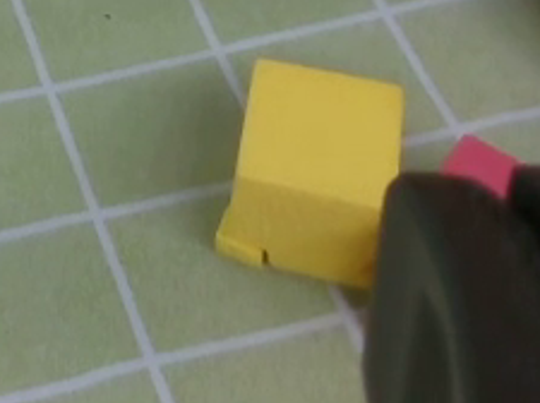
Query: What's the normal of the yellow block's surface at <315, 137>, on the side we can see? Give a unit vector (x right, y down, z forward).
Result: [0.13, -0.51, -0.85]
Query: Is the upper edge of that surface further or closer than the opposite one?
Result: Further.
